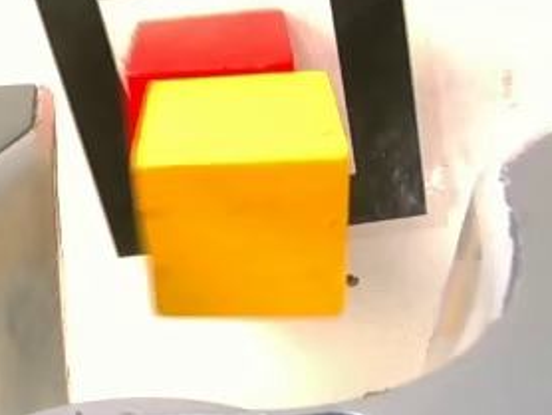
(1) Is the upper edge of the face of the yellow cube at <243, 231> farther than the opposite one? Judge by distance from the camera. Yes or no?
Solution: No
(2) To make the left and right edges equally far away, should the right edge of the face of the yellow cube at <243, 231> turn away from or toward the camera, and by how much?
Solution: Turn it 1° toward the camera
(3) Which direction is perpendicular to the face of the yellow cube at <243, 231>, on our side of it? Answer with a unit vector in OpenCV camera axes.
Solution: [0.05, 0.52, -0.85]
